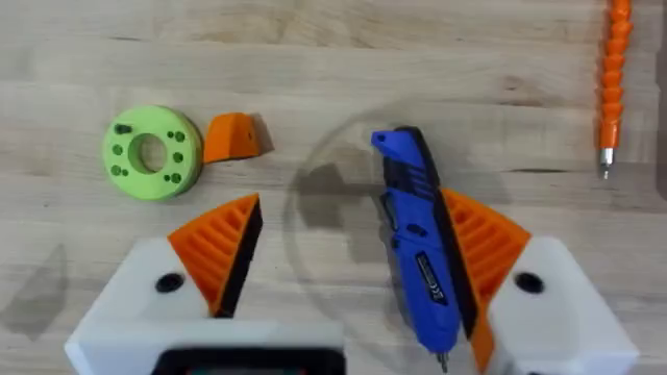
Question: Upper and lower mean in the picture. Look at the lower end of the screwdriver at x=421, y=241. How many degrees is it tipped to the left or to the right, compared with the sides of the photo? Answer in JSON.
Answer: {"direction": "right", "degrees": 11}

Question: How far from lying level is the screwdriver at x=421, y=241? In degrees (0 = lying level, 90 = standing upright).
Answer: 3°.

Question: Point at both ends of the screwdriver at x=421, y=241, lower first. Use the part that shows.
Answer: x=447, y=371 and x=397, y=126

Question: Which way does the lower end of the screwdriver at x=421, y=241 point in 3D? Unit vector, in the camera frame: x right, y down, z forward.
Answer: [0.20, 0.98, 0.05]

